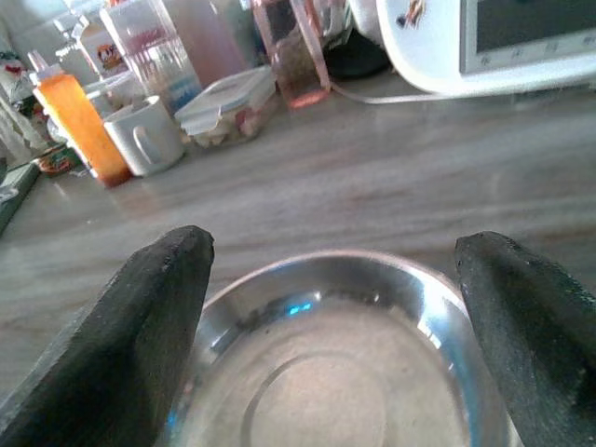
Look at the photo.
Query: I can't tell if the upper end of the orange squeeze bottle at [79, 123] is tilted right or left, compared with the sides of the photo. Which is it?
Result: left
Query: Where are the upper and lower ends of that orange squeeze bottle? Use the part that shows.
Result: [31, 52] and [119, 183]
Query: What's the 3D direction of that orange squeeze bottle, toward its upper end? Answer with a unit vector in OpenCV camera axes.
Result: x=-0.36, y=-0.81, z=-0.46
